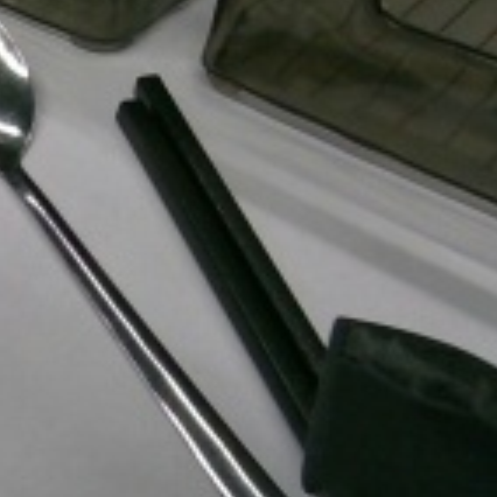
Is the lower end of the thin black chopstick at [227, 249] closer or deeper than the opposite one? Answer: closer
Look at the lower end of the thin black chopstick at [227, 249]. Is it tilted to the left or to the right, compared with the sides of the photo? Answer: right
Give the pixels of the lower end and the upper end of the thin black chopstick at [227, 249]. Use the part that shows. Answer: [330, 429] and [131, 84]
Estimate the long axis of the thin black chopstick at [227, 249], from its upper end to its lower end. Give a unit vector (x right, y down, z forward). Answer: [0.40, 0.73, -0.56]
